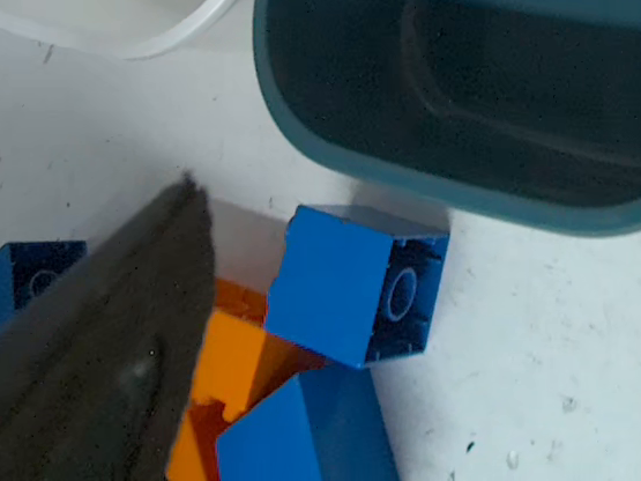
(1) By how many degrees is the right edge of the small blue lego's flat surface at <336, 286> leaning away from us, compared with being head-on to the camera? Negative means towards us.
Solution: -38
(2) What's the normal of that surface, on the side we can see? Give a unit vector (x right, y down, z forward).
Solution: x=-0.64, y=-0.04, z=-0.77
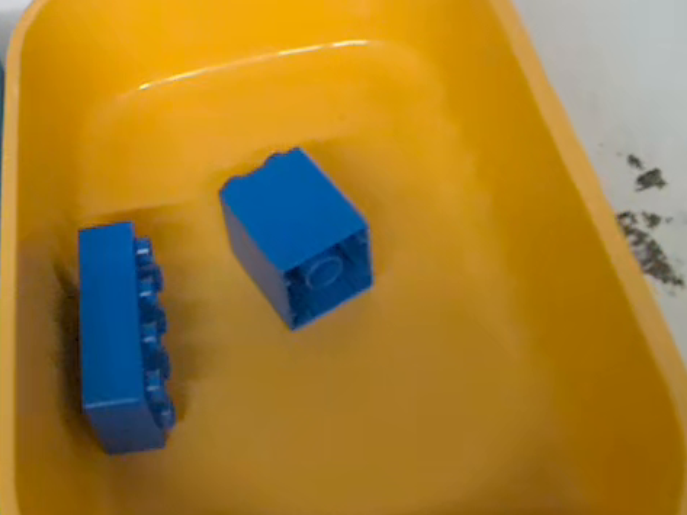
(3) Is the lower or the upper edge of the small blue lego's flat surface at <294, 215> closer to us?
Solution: the lower edge
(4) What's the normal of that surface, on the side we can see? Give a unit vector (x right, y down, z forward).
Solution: x=-0.10, y=-0.57, z=-0.82
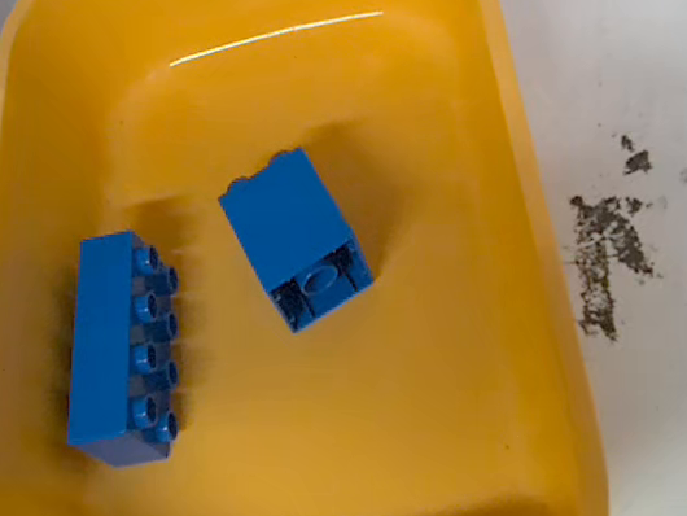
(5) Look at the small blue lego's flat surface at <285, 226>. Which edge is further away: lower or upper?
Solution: the upper edge
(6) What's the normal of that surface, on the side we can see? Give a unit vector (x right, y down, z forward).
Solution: x=-0.25, y=-0.44, z=-0.86
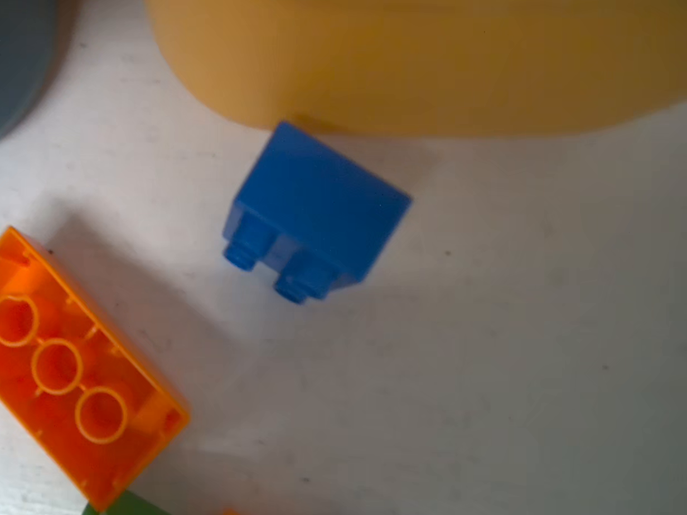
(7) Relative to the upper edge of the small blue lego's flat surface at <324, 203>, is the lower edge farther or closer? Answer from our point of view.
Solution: closer
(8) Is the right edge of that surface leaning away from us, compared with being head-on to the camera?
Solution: yes
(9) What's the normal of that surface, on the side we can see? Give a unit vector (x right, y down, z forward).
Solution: x=0.36, y=-0.15, z=-0.92
